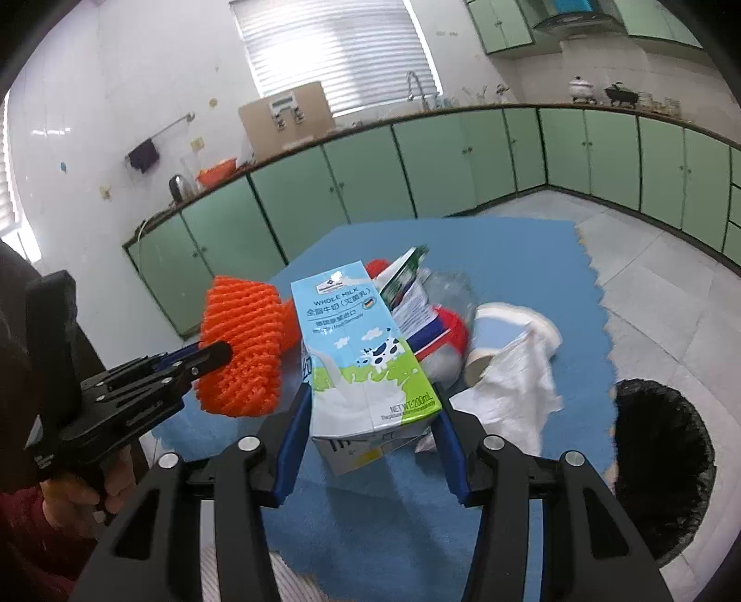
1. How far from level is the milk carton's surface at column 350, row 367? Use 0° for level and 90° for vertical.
16°
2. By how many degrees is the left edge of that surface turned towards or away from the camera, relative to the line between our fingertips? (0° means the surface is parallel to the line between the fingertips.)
away by 8°
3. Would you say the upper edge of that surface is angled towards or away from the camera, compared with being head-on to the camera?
away
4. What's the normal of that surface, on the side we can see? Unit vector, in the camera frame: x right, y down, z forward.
(-0.13, -0.69, -0.71)
